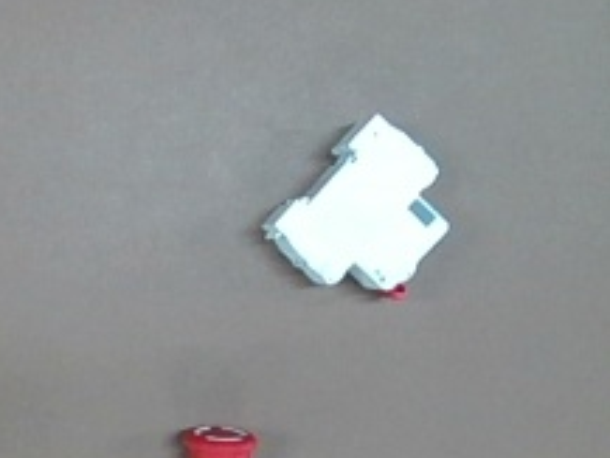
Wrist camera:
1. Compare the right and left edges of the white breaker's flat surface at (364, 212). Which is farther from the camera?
Right.
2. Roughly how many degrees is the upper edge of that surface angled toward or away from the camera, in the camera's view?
Away by 2 deg.
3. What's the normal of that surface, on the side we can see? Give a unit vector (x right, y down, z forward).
x=0.23, y=-0.02, z=-0.97
